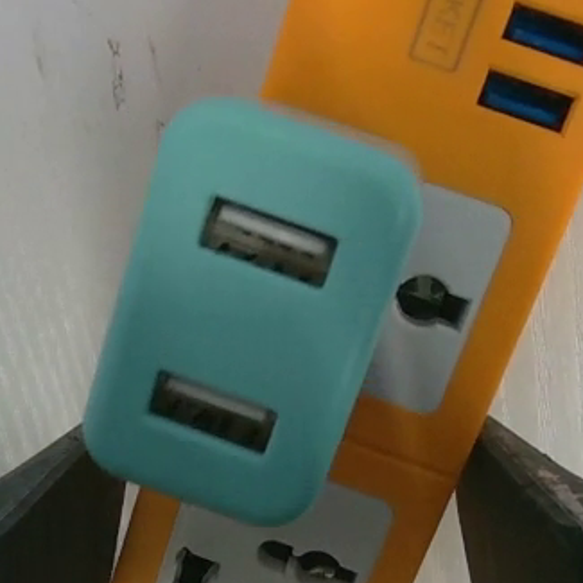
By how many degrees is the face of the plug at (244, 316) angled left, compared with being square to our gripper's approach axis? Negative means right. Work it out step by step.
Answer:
Normal (right, down, forward): x=-0.10, y=0.16, z=-0.98
Fingers: x=0.00, y=-0.74, z=0.67
Result: 7
